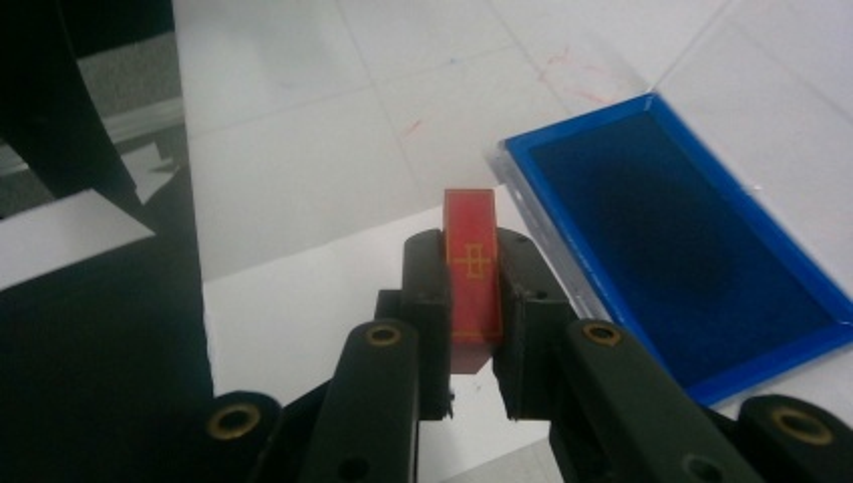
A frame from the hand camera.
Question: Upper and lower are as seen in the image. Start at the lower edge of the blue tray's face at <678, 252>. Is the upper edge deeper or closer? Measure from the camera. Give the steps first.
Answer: Normal (right, down, forward): x=-0.05, y=-0.48, z=-0.87
Result: Deeper

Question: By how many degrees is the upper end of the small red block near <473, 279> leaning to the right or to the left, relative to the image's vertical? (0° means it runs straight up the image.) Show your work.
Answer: Ends: upper <469, 189>; lower <477, 373>
Result: Left by 2 degrees

